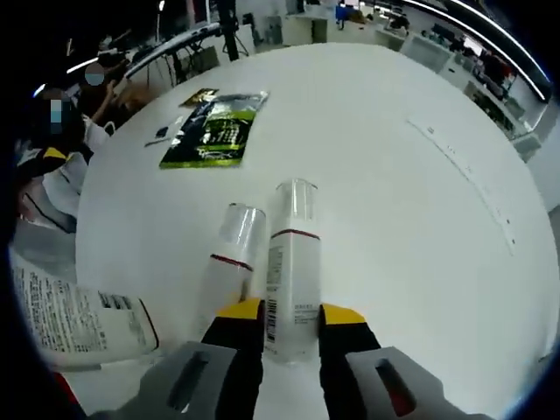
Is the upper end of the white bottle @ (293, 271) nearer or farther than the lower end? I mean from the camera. farther
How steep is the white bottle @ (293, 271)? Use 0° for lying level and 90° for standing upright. 2°
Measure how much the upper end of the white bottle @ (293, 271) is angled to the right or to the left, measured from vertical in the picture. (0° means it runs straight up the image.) 1° to the right
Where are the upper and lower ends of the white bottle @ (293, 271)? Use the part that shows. (295, 179) and (291, 362)
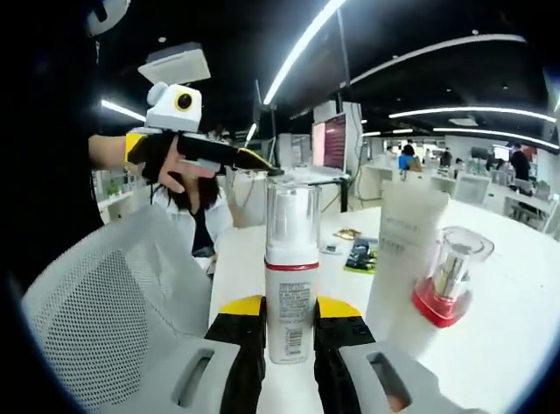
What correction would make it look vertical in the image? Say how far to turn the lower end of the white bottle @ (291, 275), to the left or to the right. 0°
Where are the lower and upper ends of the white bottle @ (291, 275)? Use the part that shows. (290, 364) and (291, 184)
